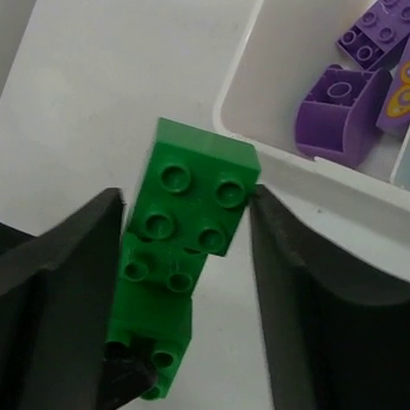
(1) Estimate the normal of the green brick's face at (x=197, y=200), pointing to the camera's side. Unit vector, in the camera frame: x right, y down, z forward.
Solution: (-0.02, 0.46, -0.89)
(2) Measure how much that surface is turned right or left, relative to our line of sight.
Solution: Left by 2 degrees.
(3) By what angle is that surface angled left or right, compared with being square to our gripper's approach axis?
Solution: Left by 2 degrees.
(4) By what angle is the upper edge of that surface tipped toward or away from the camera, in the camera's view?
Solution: Toward by 27 degrees.
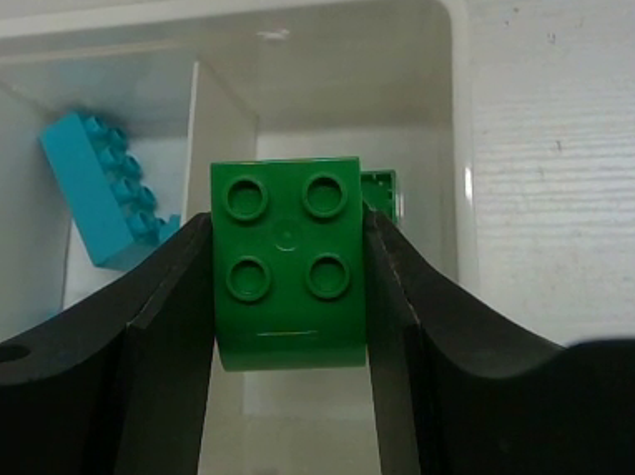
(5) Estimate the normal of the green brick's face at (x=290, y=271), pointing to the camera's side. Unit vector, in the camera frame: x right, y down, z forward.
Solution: (0.00, -0.06, -1.00)
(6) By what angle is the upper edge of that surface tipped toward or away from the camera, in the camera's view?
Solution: 0 degrees.
